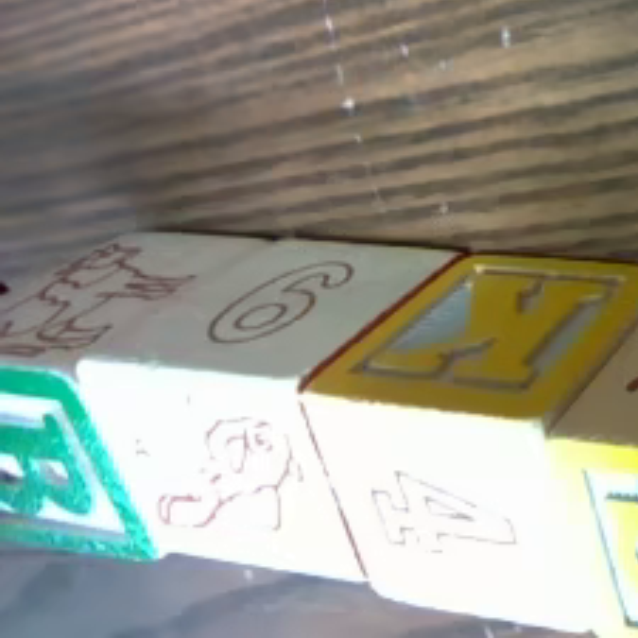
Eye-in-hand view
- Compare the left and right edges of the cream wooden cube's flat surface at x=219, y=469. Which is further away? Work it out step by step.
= Normal (right, down, forward): [-0.66, 0.46, -0.59]
Result: the left edge
